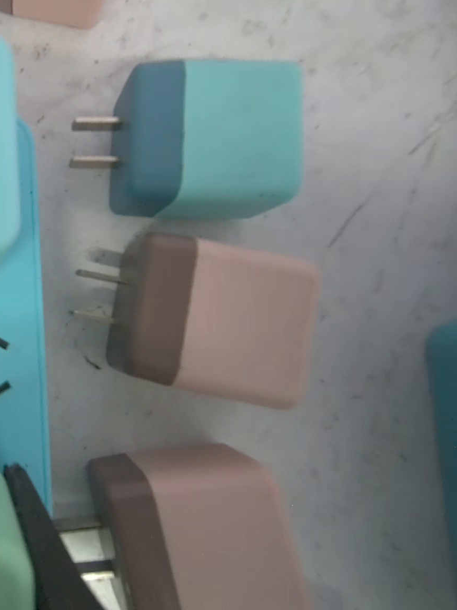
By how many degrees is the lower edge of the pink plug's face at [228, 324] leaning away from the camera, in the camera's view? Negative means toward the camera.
0
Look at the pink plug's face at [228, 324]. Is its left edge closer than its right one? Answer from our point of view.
yes
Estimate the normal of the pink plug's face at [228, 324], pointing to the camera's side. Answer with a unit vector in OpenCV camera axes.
x=0.50, y=-0.04, z=-0.87
